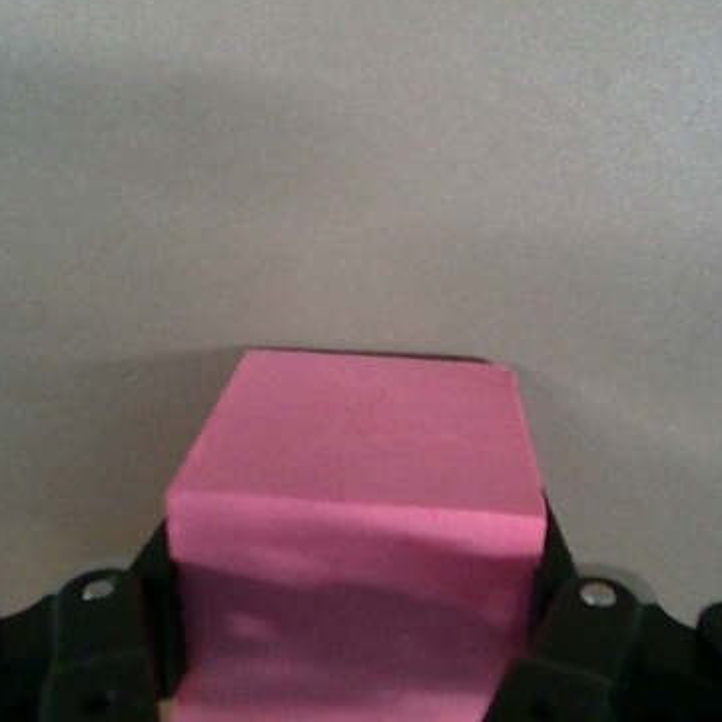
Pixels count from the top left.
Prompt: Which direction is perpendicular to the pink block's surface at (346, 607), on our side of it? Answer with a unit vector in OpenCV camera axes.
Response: (-0.05, 0.47, -0.88)

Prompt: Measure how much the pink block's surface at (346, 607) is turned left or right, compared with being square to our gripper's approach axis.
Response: 0°.

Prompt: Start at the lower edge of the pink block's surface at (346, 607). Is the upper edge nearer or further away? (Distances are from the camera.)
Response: Nearer.

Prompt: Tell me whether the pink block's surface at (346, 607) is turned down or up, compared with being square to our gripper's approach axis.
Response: Down.

